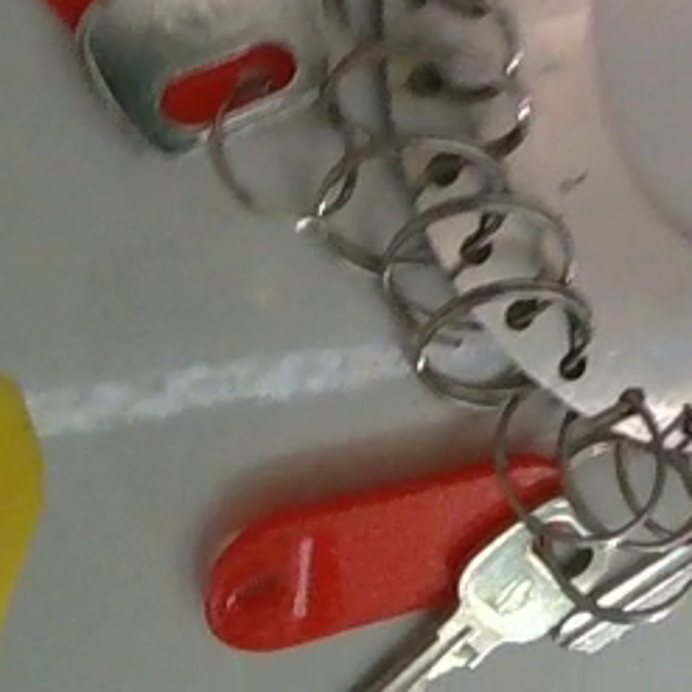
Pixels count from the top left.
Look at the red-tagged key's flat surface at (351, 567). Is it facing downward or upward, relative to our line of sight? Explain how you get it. Normal (right, down, forward): [0.30, 0.52, -0.80]
Result: down
